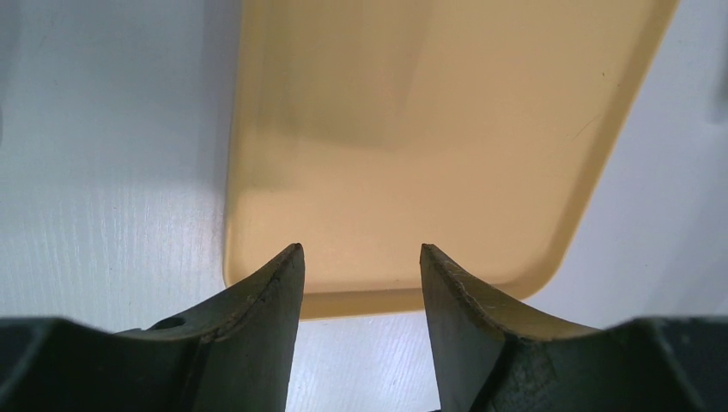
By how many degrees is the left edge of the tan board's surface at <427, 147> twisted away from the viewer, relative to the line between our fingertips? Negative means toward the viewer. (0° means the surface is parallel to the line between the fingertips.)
-20
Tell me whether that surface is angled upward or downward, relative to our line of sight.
Down.
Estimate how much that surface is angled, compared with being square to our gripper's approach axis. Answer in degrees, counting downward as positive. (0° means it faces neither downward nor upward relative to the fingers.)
-25
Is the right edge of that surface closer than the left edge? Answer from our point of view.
Nope.
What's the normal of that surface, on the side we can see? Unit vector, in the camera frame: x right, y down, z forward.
x=0.34, y=0.40, z=-0.85
